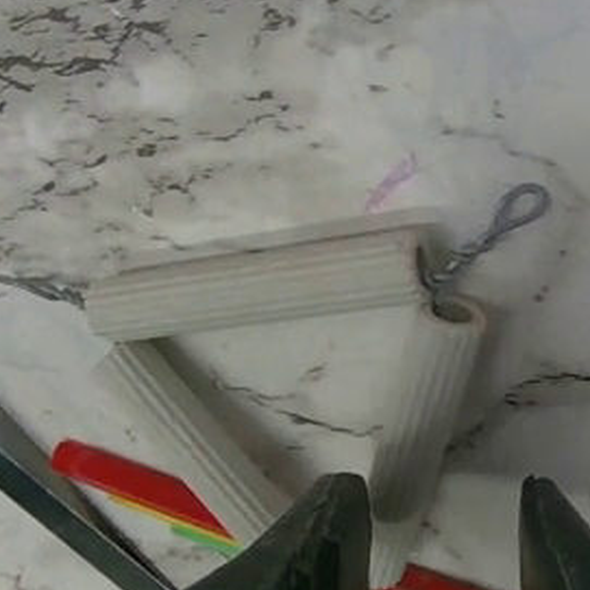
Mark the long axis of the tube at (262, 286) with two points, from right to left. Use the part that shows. (428, 258) and (85, 316)
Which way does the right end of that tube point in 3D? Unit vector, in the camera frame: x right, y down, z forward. [0.89, -0.15, -0.44]
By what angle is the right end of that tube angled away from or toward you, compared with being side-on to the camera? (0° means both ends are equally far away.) 29° toward
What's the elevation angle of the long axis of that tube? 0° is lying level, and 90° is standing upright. 1°
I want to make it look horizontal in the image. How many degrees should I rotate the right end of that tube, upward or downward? turn it 10° down
